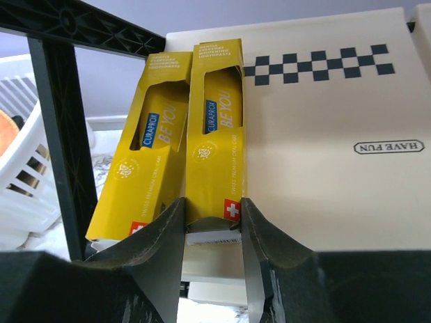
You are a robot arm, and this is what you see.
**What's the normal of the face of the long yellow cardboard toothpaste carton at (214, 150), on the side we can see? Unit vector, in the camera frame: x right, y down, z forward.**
[-0.09, -0.54, -0.84]

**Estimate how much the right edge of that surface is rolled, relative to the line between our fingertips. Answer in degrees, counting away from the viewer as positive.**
-3

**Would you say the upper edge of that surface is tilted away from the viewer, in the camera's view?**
Yes.

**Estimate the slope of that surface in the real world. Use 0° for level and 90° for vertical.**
7°.

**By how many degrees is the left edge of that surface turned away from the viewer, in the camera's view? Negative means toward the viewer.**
6

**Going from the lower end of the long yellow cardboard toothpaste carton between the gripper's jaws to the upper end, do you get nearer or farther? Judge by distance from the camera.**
Farther.

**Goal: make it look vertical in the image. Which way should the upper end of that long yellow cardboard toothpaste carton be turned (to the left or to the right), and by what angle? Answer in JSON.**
{"turn": "none", "degrees": 0}

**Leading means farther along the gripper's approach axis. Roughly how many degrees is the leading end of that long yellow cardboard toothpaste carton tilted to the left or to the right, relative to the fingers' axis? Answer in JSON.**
{"direction": "none", "degrees": 0}

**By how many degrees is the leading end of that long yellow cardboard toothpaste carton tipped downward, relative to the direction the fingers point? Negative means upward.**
-7

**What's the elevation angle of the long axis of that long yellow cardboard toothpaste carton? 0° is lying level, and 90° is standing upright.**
2°.

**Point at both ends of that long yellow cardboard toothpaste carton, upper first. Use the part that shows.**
(217, 38) and (216, 245)

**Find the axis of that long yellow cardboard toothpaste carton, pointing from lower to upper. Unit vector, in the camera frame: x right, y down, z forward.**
[0.01, -0.82, 0.57]

